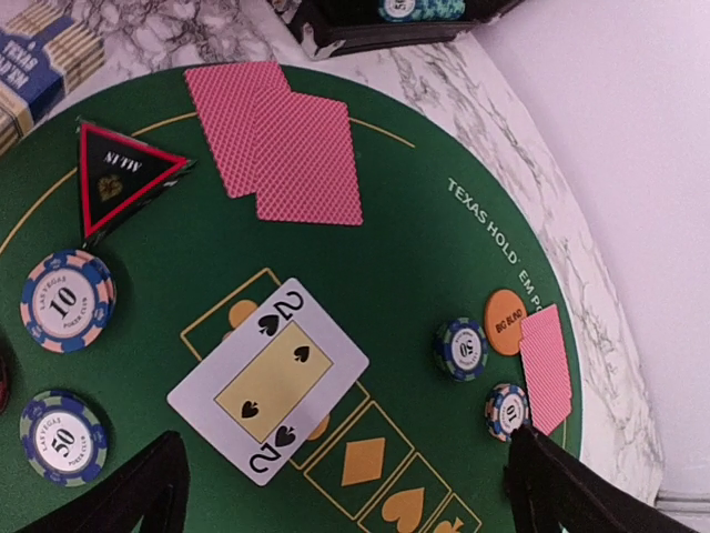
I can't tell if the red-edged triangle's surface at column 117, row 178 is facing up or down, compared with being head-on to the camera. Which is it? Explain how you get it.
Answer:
Normal (right, down, forward): x=0.49, y=-0.23, z=-0.84
Result: Up.
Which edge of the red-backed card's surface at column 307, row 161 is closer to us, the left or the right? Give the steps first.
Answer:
Normal (right, down, forward): x=0.49, y=-0.24, z=-0.84
Result: The left edge.
